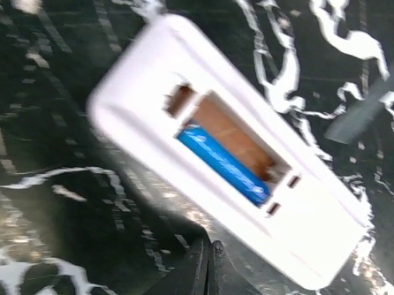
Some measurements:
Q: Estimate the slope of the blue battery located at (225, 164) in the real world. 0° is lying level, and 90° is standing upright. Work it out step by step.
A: Ends: left (184, 129); right (266, 199)
Axis, right to left (right, down, forward): x=-0.73, y=-0.61, z=-0.31
Up: x=0.32, y=0.07, z=-0.95
Result: 1°
